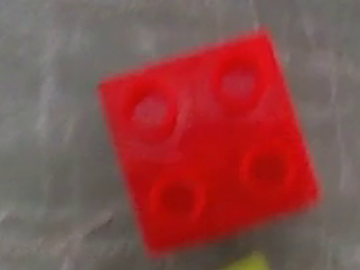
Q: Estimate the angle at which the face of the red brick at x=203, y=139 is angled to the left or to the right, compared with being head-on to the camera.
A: 3 degrees left
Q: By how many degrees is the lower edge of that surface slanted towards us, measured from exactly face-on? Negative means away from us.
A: 3
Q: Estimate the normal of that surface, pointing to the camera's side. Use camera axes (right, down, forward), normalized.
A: [-0.09, -0.06, -0.99]
